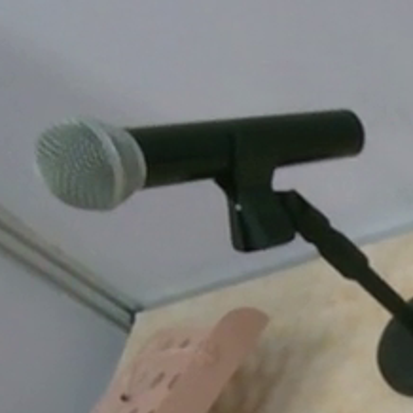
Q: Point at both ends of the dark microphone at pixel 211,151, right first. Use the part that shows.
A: 363,132 and 40,172
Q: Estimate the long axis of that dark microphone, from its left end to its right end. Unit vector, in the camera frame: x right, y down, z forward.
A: x=0.78, y=-0.20, z=0.59
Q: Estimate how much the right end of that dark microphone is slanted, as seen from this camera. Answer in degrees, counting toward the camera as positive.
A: -39
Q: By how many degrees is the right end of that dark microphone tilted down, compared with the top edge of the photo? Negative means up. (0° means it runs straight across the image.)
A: -7
